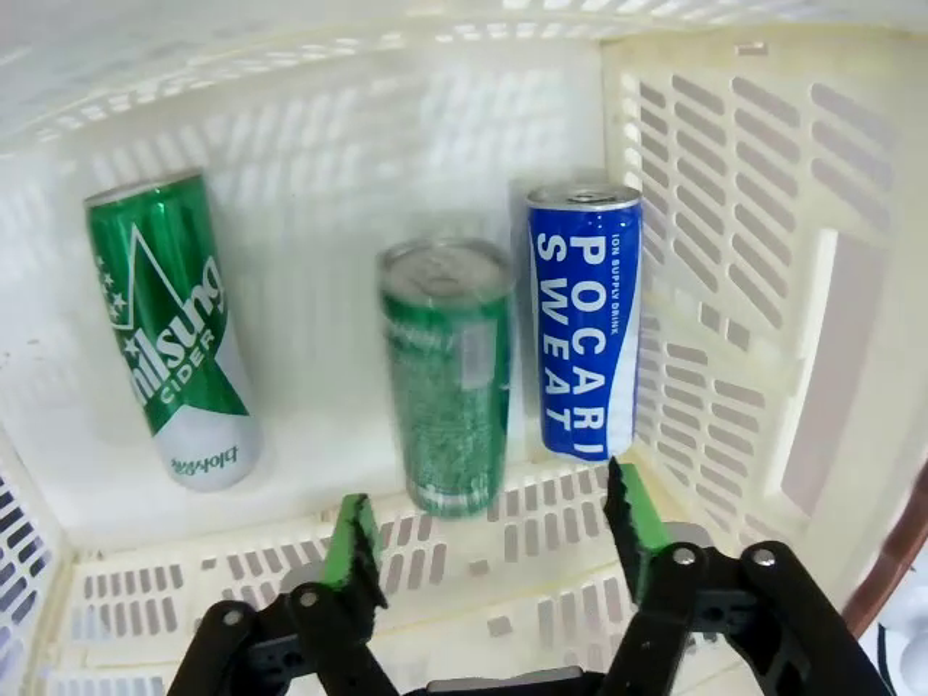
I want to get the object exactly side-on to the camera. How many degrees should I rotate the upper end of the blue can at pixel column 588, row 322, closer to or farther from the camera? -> Turn it farther from the camera by 26°
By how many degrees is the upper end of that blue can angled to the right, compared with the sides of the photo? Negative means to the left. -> -1
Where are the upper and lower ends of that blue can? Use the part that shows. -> column 584, row 184 and column 586, row 460
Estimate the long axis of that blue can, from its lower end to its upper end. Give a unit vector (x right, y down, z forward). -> [-0.11, -0.89, -0.44]
